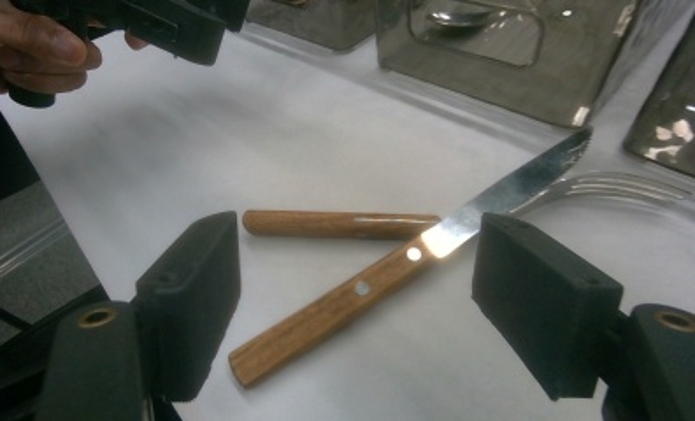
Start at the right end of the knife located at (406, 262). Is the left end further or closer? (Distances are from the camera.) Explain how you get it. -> Ends: left (234, 375); right (596, 135)
Axis, right to left (right, down, forward): x=-0.82, y=0.50, z=-0.27
Result: closer
